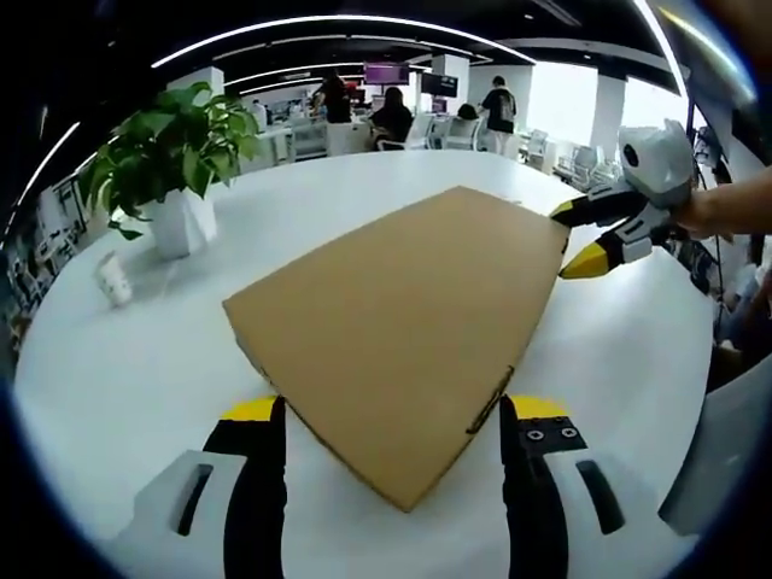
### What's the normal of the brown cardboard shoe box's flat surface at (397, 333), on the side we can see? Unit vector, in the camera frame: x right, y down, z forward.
(0.00, -0.74, -0.67)

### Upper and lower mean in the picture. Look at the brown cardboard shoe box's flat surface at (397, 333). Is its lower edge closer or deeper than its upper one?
Closer

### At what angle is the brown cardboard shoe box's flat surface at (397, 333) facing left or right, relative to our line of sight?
Right by 2°

